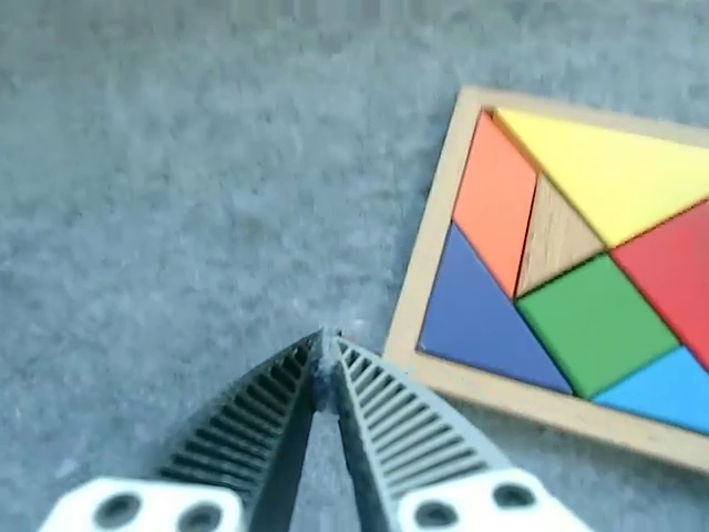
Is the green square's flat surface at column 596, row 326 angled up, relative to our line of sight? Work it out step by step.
Normal (right, down, forward): (-0.06, -0.40, -0.92)
Result: Yep
